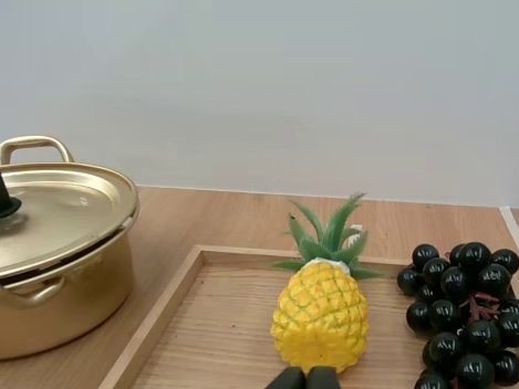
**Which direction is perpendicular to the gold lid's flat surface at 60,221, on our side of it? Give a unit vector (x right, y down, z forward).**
x=0.01, y=-0.91, z=-0.41

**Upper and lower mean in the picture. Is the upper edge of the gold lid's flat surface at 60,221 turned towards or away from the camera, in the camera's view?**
Away

